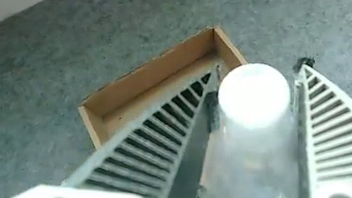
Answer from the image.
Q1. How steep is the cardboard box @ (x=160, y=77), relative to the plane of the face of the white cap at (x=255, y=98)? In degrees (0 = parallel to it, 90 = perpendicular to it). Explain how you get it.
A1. Ends: right (x=228, y=31); left (x=84, y=128)
Axis, left to right (right, down, forward): x=0.83, y=-0.56, z=0.01
Other normal: x=-0.20, y=-0.59, z=-0.78
Result: 9°

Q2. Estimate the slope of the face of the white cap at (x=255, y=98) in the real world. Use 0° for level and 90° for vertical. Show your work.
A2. Normal (right, down, forward): x=-0.20, y=-0.59, z=-0.78
Up: x=-0.17, y=-0.38, z=-0.91
Result: 14°

